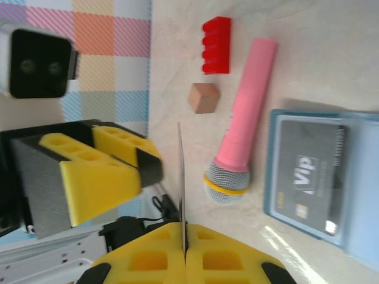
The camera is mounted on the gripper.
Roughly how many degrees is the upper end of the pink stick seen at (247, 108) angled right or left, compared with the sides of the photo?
Right by 17 degrees.
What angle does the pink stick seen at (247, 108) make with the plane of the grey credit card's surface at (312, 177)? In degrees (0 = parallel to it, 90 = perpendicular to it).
6 degrees.
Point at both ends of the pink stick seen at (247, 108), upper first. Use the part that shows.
(267, 39) and (228, 170)
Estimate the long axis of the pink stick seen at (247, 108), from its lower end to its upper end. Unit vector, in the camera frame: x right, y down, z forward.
[0.21, -0.93, -0.30]
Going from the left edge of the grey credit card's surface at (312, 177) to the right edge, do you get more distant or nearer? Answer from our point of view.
Nearer.
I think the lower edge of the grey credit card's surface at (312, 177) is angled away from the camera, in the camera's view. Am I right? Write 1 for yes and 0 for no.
1
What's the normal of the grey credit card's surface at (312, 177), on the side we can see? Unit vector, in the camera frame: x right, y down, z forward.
[-0.82, 0.11, -0.56]
